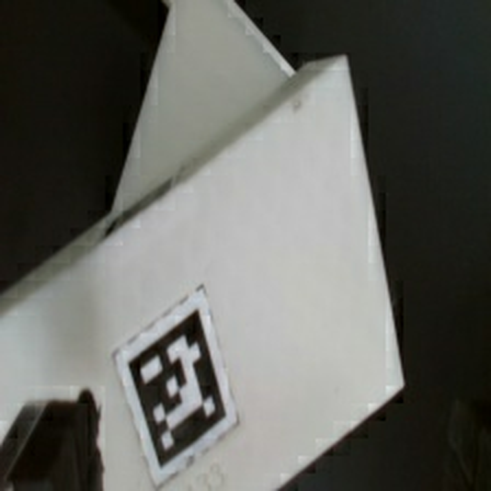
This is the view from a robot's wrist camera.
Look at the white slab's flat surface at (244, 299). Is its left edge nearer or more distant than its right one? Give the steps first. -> Normal (right, down, forward): [0.15, 0.22, -0.96]
Result: Nearer
